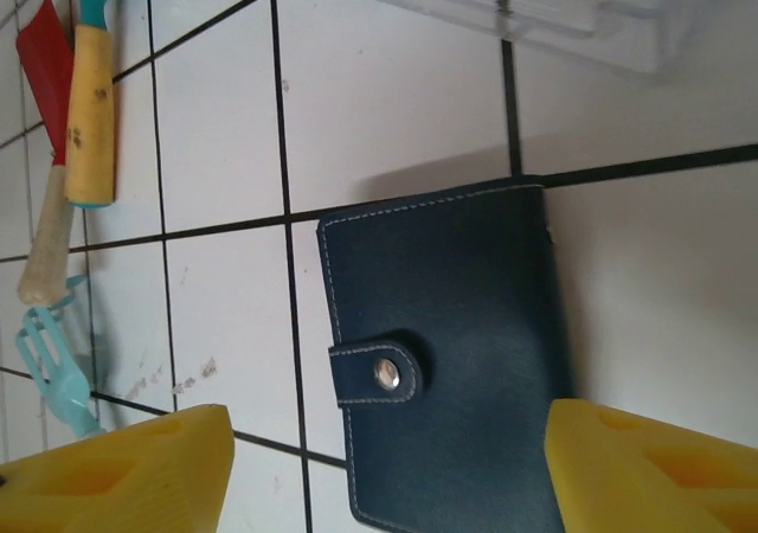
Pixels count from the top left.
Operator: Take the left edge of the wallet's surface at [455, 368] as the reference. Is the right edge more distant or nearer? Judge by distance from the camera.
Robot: Nearer.
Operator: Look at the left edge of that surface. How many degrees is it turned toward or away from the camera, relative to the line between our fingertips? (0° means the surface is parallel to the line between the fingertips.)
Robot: 32° away.
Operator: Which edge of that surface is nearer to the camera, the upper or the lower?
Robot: Upper.
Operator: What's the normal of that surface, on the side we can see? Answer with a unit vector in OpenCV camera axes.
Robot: [-0.55, 0.07, -0.83]
